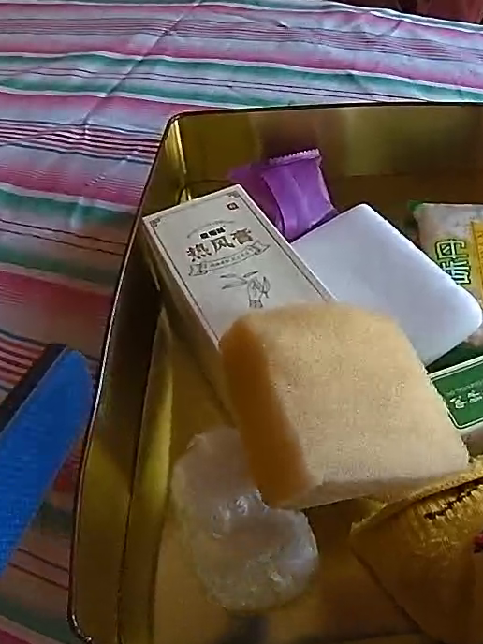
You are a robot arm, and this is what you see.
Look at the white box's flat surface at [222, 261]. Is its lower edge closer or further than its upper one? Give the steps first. Normal (right, down, forward): x=-0.07, y=-0.63, z=-0.78
Result: Closer.
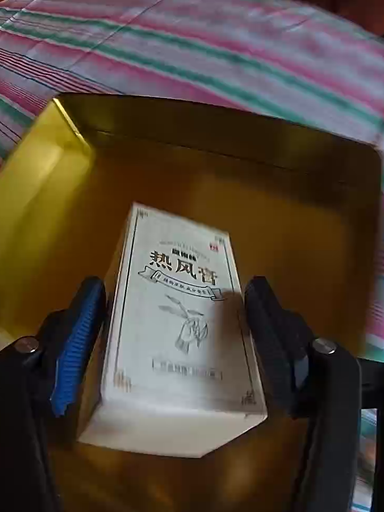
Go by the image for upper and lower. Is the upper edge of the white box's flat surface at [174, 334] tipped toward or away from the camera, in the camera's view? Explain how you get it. Normal (right, down, forward): x=0.35, y=-0.75, z=-0.56
Result: Away from the camera.
